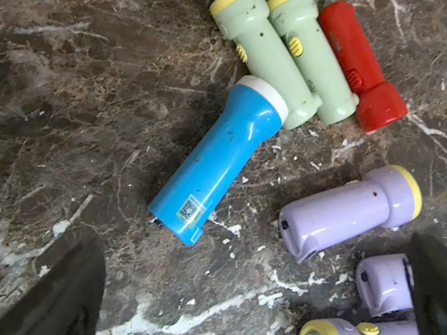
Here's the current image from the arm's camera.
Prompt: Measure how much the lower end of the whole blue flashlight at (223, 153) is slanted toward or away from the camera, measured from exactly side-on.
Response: 10 degrees toward.

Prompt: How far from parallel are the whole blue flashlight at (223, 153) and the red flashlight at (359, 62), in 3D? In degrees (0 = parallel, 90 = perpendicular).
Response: 59 degrees.

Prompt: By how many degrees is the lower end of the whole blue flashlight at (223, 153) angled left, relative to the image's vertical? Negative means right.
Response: 36

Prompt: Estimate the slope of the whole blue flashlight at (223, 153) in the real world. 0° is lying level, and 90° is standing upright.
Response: 8 degrees.

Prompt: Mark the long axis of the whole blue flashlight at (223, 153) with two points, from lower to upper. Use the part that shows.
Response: (169, 229) and (272, 86)

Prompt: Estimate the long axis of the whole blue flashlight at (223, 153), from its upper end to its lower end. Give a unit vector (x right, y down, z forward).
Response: (-0.61, 0.78, -0.14)

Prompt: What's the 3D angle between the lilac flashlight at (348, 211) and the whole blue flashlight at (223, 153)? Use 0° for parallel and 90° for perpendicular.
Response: 39 degrees.

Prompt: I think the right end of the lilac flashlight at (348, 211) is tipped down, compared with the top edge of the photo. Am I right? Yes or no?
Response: No.

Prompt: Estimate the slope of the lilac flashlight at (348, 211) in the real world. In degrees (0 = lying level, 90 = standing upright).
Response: 3 degrees.

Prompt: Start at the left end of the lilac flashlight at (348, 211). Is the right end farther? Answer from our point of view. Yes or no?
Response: Yes.

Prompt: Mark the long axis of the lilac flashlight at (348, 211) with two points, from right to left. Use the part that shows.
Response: (417, 184) and (282, 237)

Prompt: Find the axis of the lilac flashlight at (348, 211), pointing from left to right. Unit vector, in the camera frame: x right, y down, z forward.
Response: (0.93, -0.21, 0.31)

